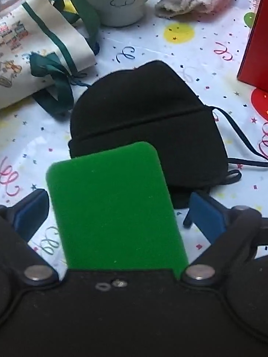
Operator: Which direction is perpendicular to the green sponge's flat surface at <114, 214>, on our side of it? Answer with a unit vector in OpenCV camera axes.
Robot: [0.06, -0.22, -0.97]
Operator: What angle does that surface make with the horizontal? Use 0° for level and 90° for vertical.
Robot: 11°.
